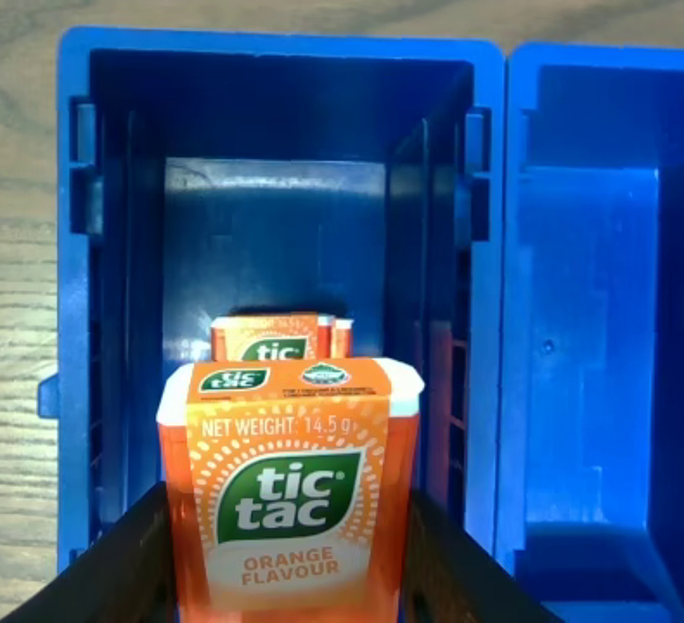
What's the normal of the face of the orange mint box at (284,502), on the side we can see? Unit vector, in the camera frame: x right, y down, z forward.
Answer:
[0.16, 0.21, -0.97]
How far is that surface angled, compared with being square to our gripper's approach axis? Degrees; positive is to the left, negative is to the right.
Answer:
-7
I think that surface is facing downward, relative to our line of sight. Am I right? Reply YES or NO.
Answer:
YES
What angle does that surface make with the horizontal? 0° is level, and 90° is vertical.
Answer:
12 deg
